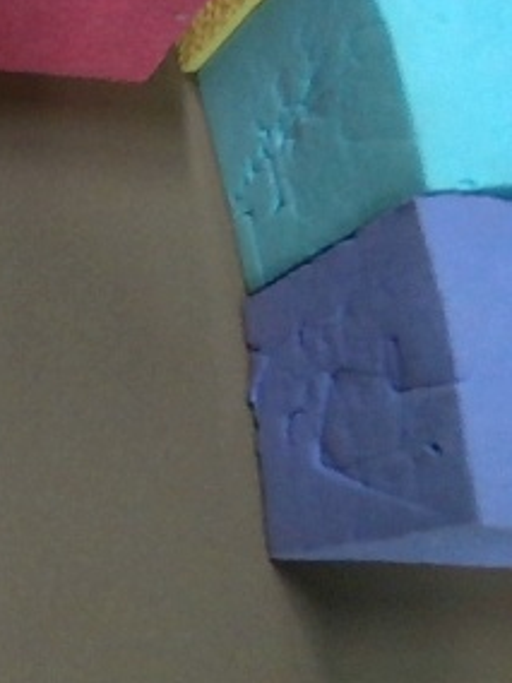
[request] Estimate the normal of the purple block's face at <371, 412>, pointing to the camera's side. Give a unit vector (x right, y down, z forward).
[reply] (-0.84, -0.04, -0.54)
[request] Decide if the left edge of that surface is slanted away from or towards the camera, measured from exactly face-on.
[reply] away
